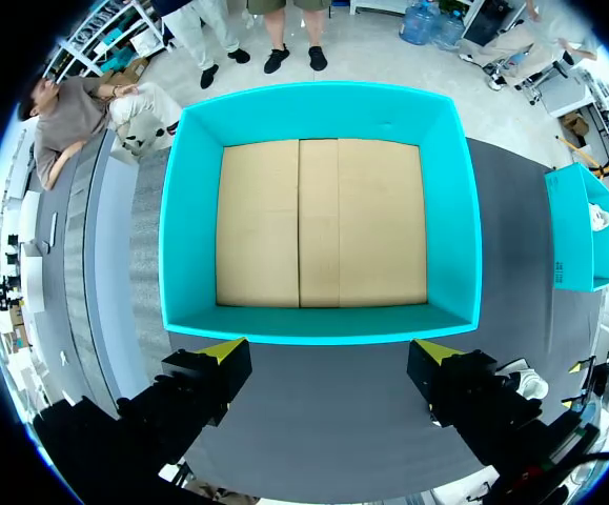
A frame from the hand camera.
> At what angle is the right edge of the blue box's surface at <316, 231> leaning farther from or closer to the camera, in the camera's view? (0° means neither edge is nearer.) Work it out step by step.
Normal (right, down, forward): x=-0.10, y=-0.03, z=-0.99
Result: 3 degrees closer
